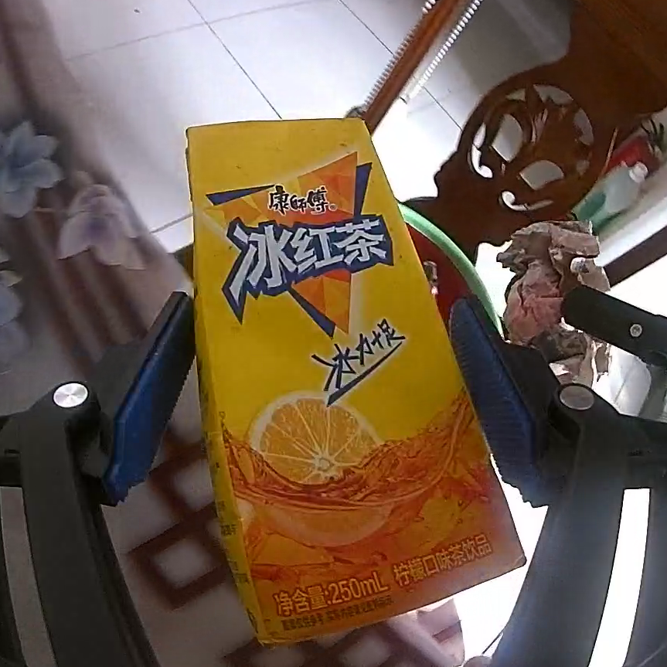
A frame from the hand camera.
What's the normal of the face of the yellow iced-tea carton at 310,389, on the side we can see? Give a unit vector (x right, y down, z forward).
[0.15, -0.32, -0.94]

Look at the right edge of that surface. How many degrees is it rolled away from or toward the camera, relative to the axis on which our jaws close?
Away by 7 degrees

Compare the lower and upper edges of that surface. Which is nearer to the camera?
Lower

